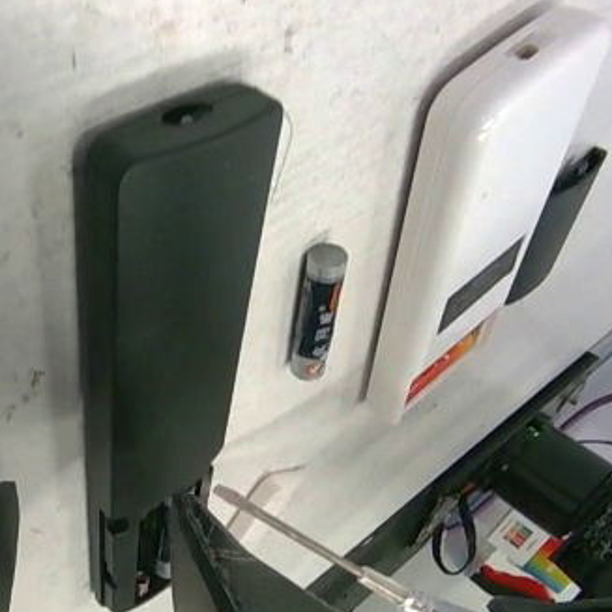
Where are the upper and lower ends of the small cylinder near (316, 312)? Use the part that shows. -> (329, 242) and (303, 380)
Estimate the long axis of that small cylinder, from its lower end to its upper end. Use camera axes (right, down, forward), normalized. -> [0.11, -0.72, -0.69]
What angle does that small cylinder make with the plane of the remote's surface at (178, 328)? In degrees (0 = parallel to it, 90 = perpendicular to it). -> 0 degrees
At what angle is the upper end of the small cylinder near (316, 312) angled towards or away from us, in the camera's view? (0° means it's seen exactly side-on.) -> 44 degrees towards
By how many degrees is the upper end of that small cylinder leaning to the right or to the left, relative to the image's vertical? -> 11 degrees right
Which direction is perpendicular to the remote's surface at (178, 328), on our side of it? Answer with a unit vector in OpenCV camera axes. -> [0.75, 0.52, -0.41]
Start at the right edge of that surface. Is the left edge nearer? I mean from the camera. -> yes
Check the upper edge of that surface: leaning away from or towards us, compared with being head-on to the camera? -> towards
